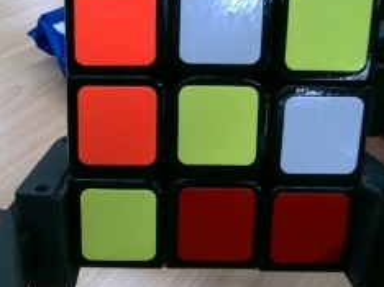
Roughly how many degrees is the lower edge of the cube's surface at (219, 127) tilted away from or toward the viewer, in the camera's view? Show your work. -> Normal (right, down, forward): x=0.05, y=0.22, z=-0.97
Result: 10° away
